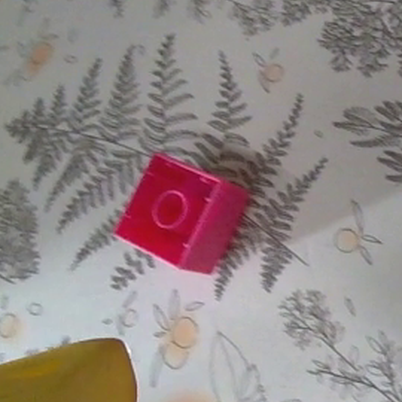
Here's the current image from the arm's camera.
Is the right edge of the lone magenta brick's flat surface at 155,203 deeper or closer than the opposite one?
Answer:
Closer
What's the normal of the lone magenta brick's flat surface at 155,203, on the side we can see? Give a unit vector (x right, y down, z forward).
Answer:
[-0.45, -0.24, -0.86]
